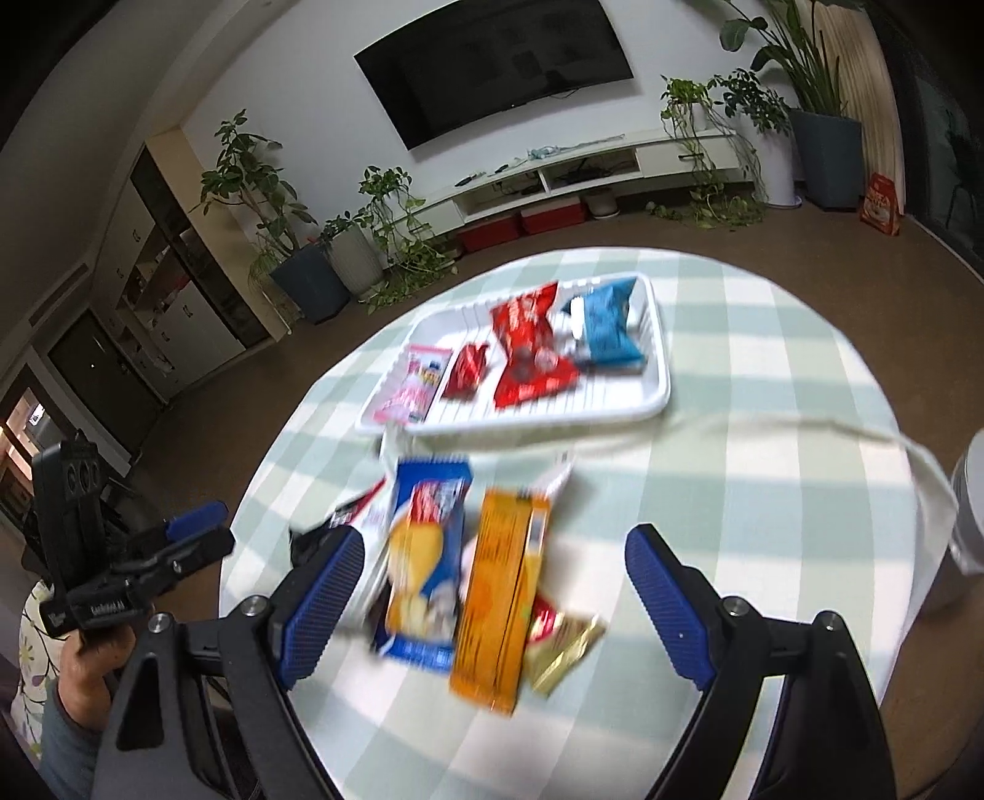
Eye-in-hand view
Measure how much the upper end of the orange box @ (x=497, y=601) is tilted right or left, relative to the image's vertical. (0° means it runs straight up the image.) right by 9°
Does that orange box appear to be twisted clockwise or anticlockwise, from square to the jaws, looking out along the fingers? clockwise
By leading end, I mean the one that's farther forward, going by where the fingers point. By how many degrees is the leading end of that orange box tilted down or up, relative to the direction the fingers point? up by 59°
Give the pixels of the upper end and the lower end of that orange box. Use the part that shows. (x=514, y=489) and (x=477, y=711)
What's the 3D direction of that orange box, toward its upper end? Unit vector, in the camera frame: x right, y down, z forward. [0.15, -0.93, 0.34]
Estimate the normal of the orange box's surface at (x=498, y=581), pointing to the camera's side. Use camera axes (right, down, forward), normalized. [-0.39, -0.38, -0.84]
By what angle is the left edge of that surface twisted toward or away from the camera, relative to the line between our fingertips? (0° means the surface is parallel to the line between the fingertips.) away by 23°
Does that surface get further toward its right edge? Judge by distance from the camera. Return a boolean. false
